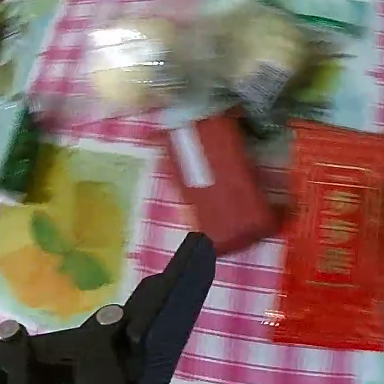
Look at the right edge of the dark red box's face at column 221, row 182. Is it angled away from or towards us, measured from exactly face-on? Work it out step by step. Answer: Normal (right, down, forward): [-0.28, -0.22, -0.93]
Result: Towards us
